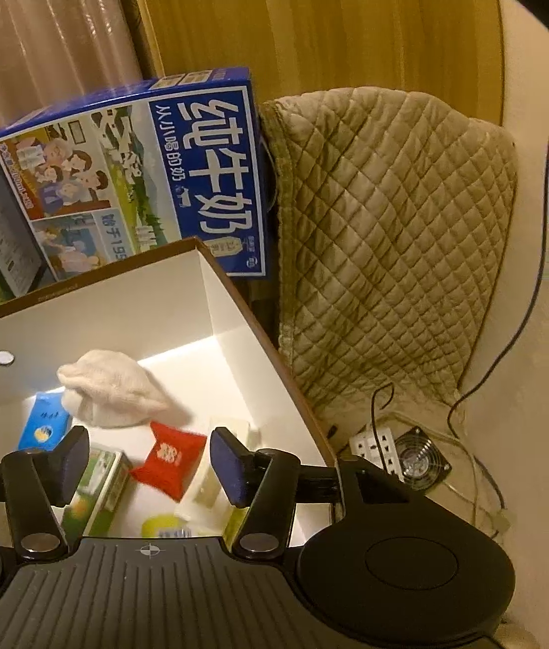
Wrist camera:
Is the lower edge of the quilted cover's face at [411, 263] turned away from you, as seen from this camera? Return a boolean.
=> true
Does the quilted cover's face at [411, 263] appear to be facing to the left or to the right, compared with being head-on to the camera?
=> right
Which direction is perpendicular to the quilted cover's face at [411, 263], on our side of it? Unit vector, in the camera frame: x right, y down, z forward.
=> x=0.20, y=0.59, z=-0.78
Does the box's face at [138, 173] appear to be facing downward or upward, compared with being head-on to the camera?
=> down
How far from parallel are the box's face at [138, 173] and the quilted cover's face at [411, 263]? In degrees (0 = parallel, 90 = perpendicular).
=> 14 degrees
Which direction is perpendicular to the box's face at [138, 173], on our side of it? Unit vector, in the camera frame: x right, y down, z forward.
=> x=-0.01, y=0.71, z=-0.70
